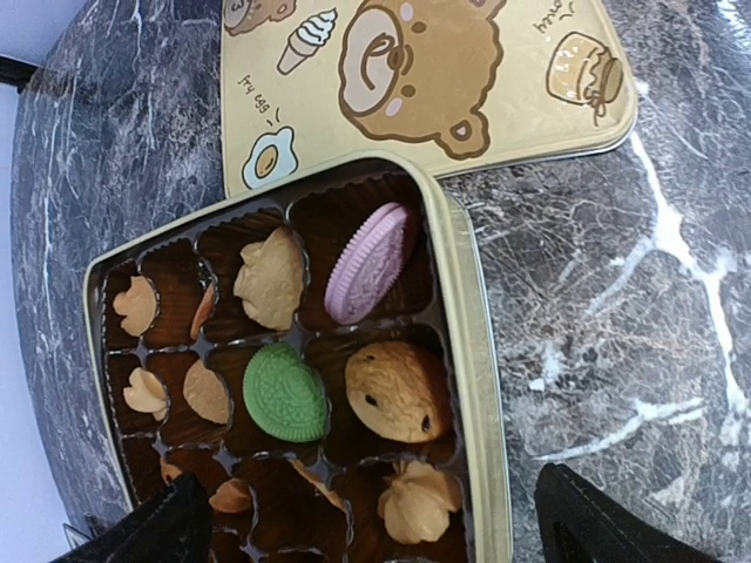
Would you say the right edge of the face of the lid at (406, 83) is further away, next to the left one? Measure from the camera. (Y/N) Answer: N
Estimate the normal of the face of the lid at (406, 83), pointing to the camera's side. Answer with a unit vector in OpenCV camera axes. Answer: [-0.38, 0.05, -0.92]
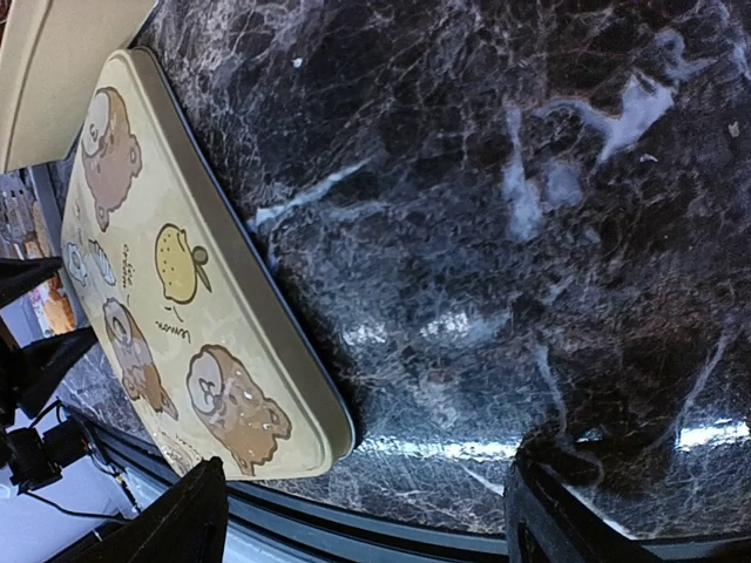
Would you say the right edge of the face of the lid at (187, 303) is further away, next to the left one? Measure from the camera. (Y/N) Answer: N
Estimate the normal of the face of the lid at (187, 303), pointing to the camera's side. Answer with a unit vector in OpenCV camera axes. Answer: [-0.52, 0.30, -0.80]
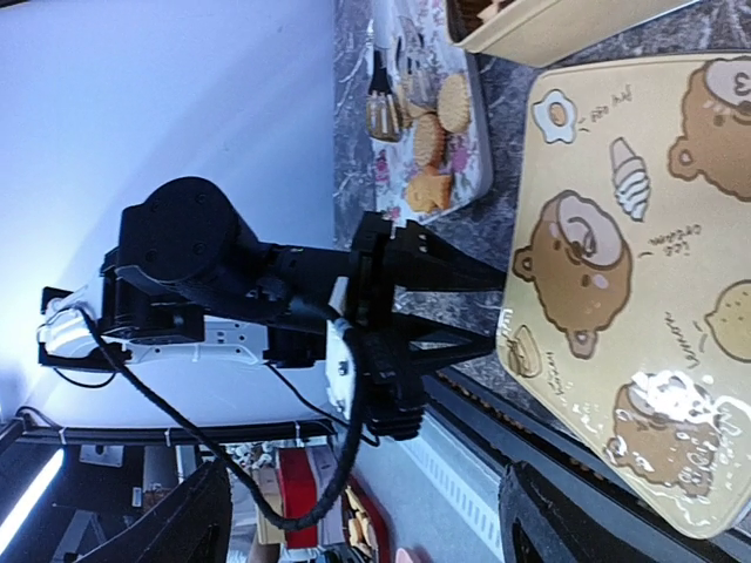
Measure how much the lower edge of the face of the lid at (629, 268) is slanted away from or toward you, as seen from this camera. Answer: away by 1 deg
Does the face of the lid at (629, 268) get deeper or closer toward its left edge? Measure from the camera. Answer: deeper
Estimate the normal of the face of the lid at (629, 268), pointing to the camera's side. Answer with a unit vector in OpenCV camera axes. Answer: [-0.95, 0.03, -0.30]
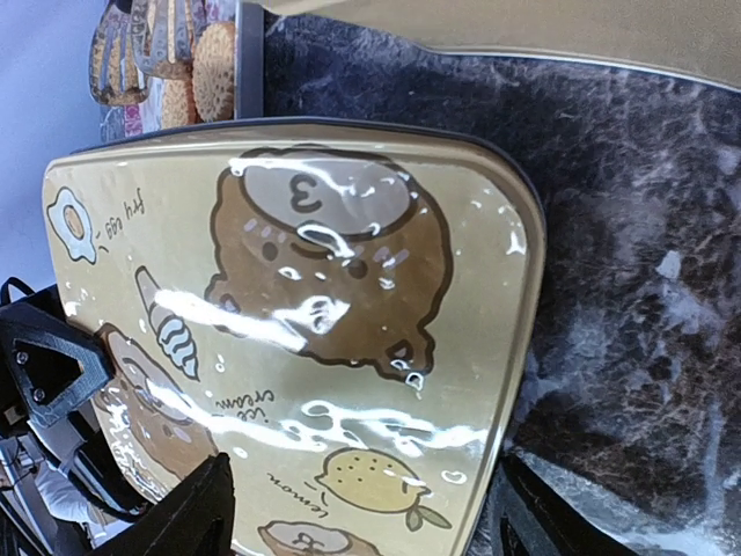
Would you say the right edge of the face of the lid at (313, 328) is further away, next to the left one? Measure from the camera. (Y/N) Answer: N
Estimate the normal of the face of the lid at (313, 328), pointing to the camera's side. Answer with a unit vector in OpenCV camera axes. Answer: [-0.36, 0.34, -0.87]
